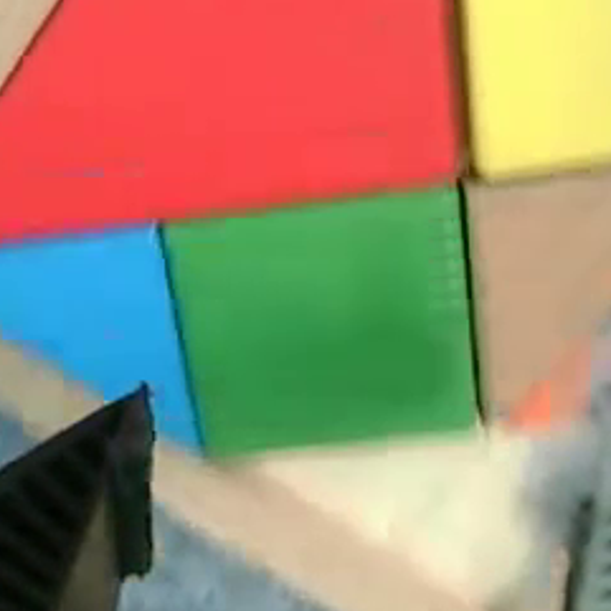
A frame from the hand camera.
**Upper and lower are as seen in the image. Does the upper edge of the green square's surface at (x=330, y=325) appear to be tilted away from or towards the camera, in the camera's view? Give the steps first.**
Normal (right, down, forward): x=0.00, y=0.42, z=-0.91
Result: towards

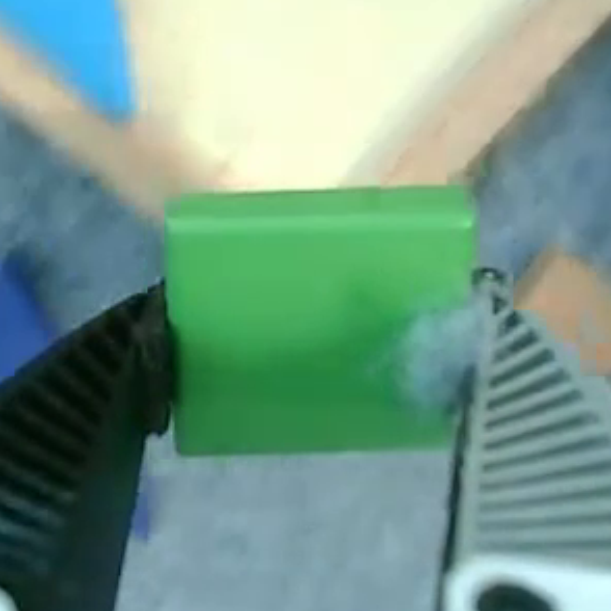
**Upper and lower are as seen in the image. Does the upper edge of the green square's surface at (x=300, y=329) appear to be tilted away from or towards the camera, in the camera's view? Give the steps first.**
Normal (right, down, forward): x=0.02, y=0.38, z=-0.93
Result: towards

